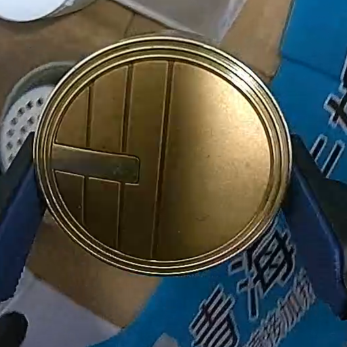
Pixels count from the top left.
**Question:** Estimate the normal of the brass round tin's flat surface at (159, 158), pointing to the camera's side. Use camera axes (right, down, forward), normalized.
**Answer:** x=-0.02, y=0.15, z=-0.99

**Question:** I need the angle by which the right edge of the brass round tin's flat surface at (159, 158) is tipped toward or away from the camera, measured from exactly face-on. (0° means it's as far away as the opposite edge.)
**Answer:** toward by 3°

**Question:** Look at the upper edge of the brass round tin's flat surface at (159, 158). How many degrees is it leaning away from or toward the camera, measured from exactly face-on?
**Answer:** toward by 7°

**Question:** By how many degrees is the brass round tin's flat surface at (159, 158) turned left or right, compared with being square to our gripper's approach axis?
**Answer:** left by 3°

